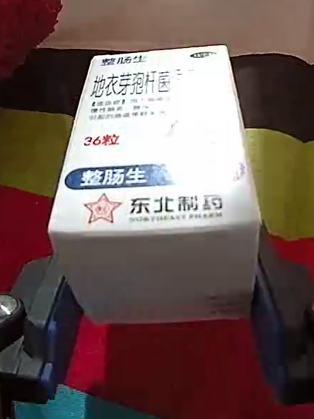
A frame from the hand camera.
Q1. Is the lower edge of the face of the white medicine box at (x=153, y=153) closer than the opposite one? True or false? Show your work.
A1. Normal (right, down, forward): (-0.12, -0.60, -0.79)
Result: True.

